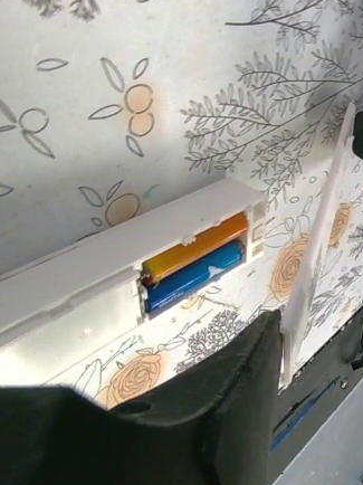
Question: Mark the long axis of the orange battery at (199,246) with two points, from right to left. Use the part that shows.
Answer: (248,219) and (147,275)

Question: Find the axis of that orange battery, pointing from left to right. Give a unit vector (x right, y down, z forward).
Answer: (0.76, -0.42, 0.49)

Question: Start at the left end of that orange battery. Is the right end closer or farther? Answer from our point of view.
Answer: Farther.

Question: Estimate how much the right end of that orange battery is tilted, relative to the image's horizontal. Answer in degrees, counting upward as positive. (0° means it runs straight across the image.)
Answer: 29

